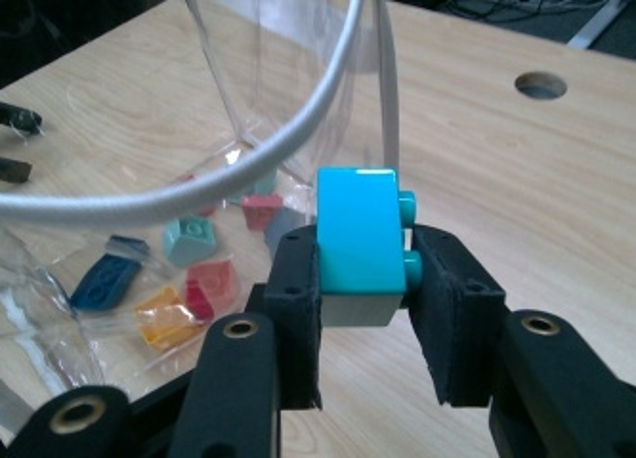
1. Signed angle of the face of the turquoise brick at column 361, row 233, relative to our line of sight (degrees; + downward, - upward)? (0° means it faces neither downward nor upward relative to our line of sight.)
-29
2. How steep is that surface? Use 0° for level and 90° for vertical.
10 deg
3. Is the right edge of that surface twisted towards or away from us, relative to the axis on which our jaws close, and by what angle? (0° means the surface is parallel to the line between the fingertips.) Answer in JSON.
{"direction": "towards", "degrees": 1}
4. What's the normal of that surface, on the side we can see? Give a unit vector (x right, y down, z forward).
x=-0.04, y=-0.49, z=-0.87
